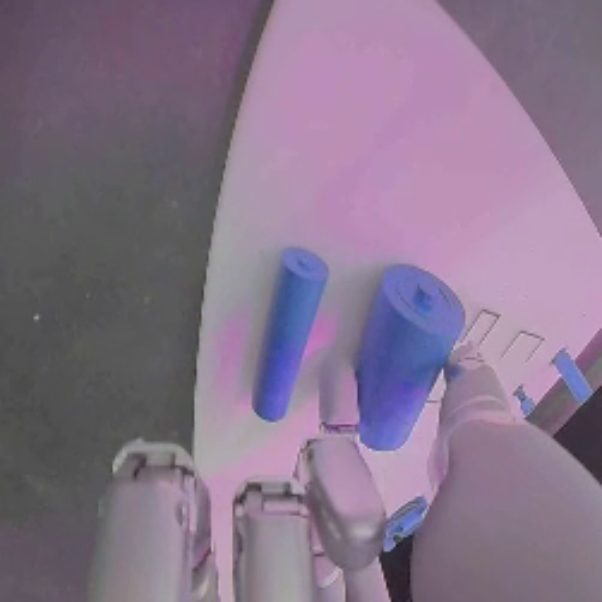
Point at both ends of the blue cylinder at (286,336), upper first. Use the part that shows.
(307,251) and (268,421)

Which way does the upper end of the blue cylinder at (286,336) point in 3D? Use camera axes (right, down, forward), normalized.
(0.26, -0.83, -0.49)

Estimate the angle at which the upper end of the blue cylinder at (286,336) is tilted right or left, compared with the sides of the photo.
Right by 13 deg.

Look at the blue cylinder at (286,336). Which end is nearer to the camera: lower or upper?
Upper.

